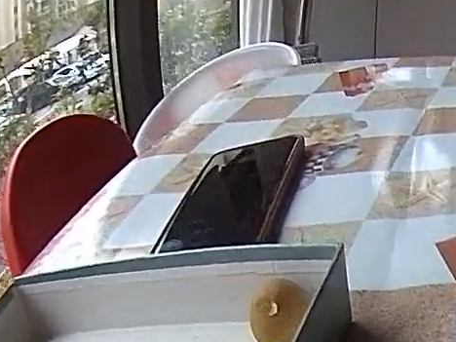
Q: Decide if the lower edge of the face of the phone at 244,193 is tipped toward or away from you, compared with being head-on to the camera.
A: Toward
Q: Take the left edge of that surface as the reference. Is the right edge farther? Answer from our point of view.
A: No
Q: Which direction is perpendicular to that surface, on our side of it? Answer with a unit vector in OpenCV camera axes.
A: (-0.23, -0.91, -0.34)
